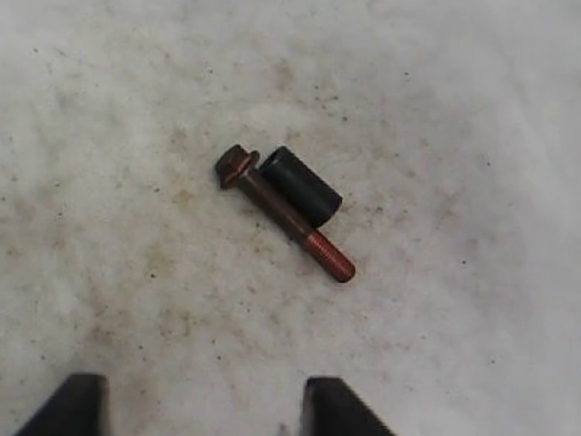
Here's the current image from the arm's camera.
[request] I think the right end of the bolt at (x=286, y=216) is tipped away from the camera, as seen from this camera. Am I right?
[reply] yes
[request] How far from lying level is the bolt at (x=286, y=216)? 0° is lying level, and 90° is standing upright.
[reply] 6°
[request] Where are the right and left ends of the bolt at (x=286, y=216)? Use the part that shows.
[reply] (x=350, y=278) and (x=223, y=155)
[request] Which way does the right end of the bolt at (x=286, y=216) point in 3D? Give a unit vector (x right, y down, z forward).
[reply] (0.67, 0.66, 0.34)
